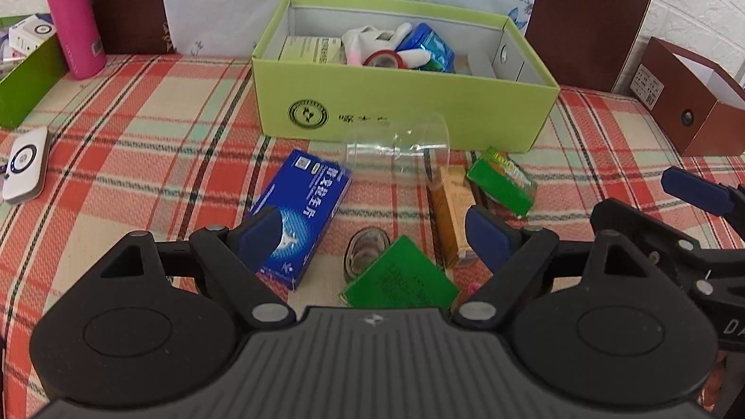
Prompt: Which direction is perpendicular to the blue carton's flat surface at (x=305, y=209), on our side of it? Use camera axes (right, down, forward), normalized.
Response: (0.13, -0.53, -0.84)

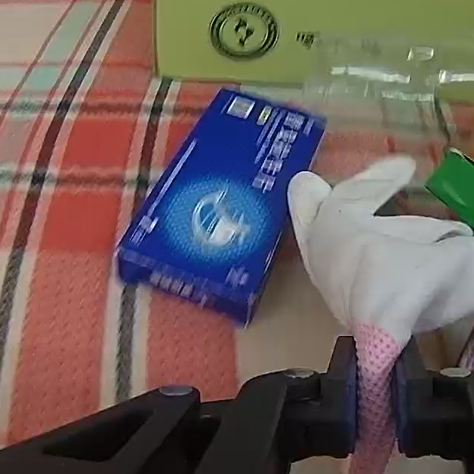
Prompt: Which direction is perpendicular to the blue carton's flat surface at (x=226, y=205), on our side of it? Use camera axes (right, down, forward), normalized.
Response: (0.05, -0.60, -0.80)

